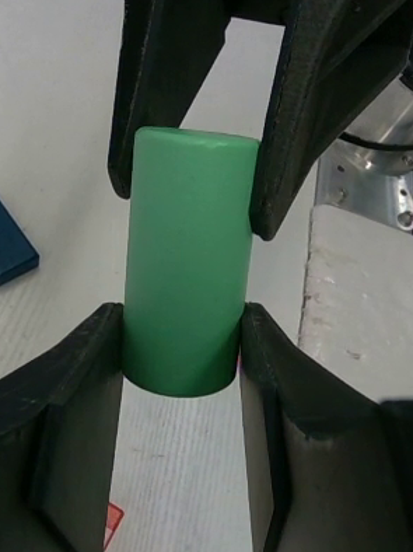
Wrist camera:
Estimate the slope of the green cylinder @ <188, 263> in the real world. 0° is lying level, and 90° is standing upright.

45°

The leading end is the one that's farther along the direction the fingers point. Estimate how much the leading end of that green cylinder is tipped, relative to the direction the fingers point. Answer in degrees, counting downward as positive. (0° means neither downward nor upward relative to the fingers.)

-57

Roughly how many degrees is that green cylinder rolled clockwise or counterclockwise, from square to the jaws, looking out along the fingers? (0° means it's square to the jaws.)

clockwise by 6°

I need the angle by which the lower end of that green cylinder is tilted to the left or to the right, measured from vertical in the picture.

to the left by 5°

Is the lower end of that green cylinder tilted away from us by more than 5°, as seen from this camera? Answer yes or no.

yes

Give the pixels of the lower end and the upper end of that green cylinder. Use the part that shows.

<176, 396> and <199, 131>

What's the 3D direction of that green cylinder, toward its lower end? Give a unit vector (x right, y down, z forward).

(-0.09, 0.95, 0.30)

